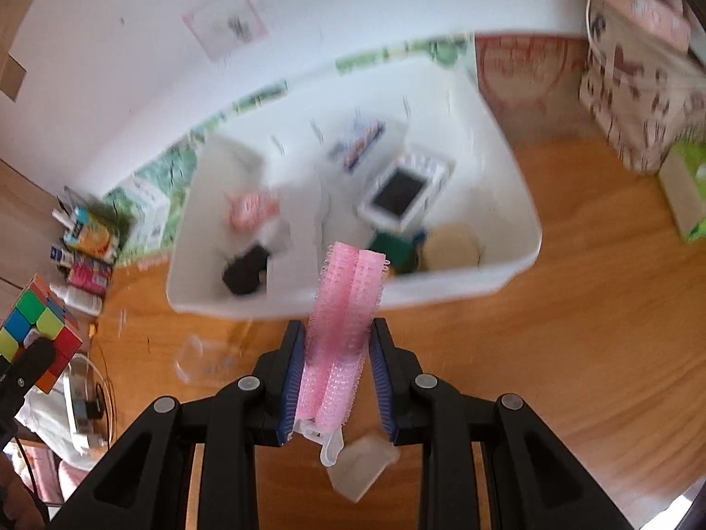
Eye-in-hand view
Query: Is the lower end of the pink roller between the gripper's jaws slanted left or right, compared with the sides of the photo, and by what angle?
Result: left by 12 degrees
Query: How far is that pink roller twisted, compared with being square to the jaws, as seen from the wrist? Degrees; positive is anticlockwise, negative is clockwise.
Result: -11
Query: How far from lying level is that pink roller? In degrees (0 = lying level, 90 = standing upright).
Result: 19 degrees
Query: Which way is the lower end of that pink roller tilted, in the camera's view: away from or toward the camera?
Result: away from the camera
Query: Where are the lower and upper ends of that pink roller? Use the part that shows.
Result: (319, 431) and (359, 246)
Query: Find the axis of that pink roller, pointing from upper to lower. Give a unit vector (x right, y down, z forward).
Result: x=-0.20, y=0.98, z=0.07
